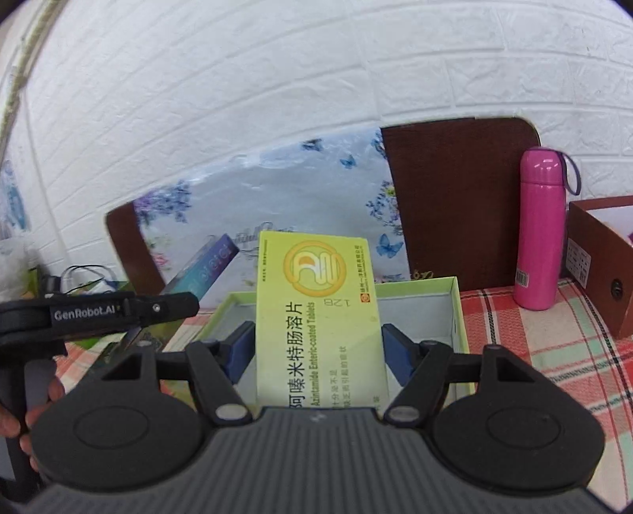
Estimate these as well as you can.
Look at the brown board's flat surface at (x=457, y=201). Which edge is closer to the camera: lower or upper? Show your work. Normal (right, down, forward): (-0.28, 0.43, -0.86)
Result: The upper edge.
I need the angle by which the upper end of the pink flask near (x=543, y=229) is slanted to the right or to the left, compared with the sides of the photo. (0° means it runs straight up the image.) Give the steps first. Ends: upper (x=542, y=147); lower (x=532, y=310)
Result: 3° to the right.
